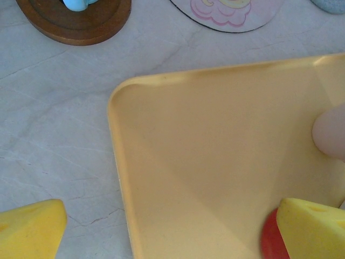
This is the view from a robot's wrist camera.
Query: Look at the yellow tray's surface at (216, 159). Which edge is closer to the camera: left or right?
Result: Left.
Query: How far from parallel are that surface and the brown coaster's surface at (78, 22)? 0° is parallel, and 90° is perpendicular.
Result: 1°.
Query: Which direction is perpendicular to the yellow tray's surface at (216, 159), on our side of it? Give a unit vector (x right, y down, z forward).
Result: (0.23, -0.10, -0.97)
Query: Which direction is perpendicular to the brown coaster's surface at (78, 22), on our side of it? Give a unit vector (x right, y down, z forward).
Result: (0.25, -0.11, -0.96)
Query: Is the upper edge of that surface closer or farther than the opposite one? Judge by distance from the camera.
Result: Farther.
